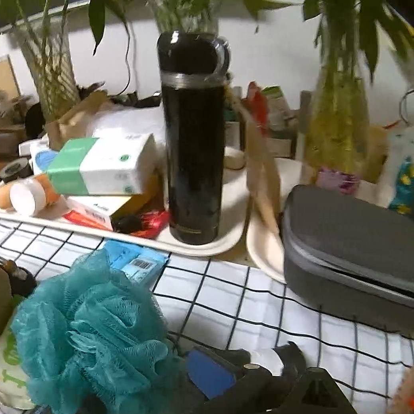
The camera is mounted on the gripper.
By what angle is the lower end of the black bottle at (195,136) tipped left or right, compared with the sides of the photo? 1° right
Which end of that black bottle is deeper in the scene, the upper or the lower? Lower
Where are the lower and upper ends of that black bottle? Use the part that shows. (191,244) and (188,30)
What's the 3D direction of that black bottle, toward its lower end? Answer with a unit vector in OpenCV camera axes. x=-0.08, y=0.82, z=0.57
